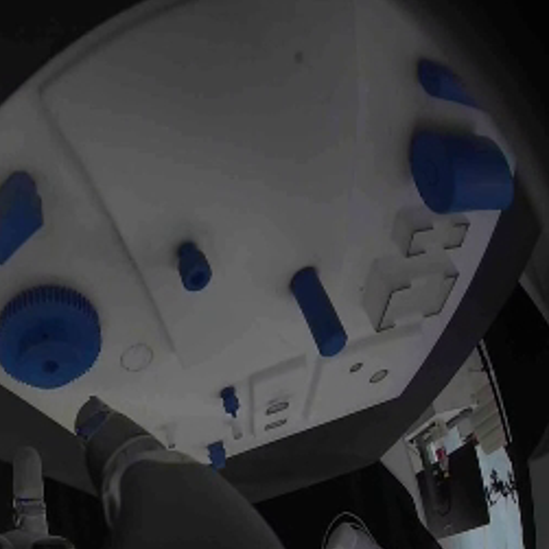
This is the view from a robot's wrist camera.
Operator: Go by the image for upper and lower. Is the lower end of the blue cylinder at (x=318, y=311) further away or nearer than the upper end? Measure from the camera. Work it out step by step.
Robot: Ends: lower (x=336, y=353); upper (x=299, y=271)
Axis, upper to lower (right, down, forward): (0.43, 0.72, -0.54)
Result: nearer
